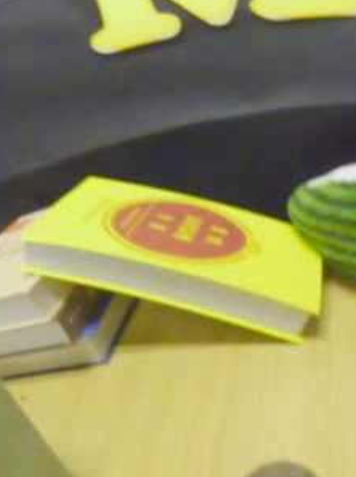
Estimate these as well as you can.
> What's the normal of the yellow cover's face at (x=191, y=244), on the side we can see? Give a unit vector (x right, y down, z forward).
[0.21, -0.84, -0.49]
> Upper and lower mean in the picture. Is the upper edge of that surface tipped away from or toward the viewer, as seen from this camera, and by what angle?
59° away
